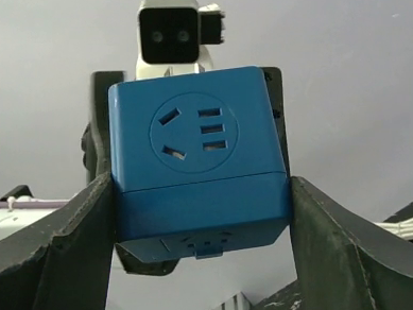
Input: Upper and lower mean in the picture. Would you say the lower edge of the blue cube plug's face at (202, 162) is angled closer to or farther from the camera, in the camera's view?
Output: Closer to the camera.
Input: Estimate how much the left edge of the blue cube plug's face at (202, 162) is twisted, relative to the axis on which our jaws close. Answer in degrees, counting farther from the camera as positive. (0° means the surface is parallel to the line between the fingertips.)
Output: 0
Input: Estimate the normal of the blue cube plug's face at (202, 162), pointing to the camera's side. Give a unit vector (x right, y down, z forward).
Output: [-0.01, -0.29, -0.96]
